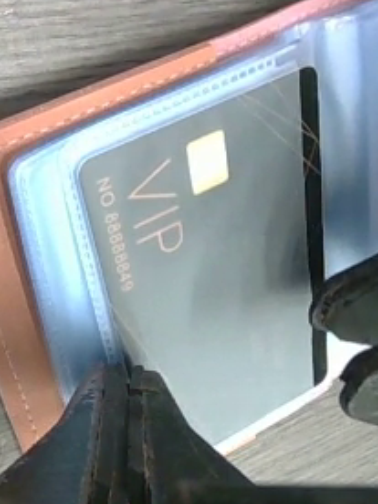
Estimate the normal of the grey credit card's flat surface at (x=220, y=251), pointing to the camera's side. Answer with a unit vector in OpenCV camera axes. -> (0.57, 0.30, -0.77)
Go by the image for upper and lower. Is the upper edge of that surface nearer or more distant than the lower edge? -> Nearer.
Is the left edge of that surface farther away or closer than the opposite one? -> Closer.
